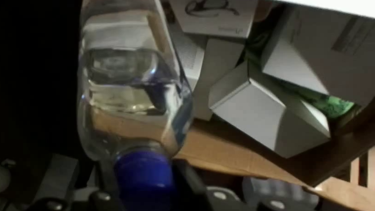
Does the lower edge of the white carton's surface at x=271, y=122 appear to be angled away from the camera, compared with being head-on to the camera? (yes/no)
Yes.
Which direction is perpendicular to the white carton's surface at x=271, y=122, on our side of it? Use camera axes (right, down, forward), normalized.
x=-0.10, y=0.69, z=-0.72
